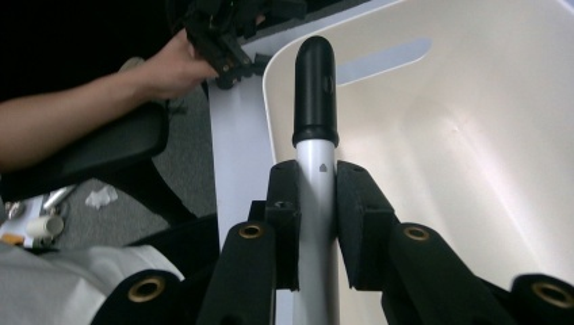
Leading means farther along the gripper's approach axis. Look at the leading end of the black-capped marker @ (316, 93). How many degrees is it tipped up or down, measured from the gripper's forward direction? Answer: 56 deg up
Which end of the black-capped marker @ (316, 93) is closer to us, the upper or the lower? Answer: the lower end
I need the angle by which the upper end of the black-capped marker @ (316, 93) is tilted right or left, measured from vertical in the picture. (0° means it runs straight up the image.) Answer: 1 deg left
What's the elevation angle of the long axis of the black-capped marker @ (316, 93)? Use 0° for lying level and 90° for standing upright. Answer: 9 deg
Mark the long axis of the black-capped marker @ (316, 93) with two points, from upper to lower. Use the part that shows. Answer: (316, 35) and (317, 147)
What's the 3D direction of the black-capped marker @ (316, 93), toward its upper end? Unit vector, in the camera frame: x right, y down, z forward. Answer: [0.02, -0.96, 0.28]
